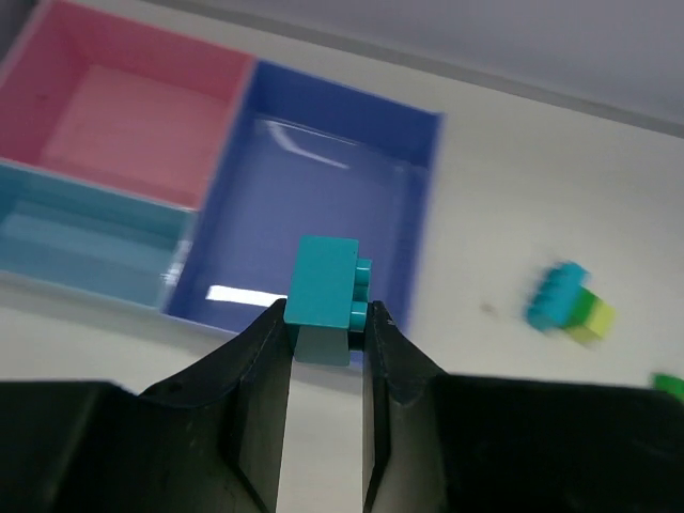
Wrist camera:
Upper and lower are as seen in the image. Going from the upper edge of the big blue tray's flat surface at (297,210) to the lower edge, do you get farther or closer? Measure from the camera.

closer

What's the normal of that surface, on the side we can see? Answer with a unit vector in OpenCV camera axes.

(0.18, -0.32, -0.93)

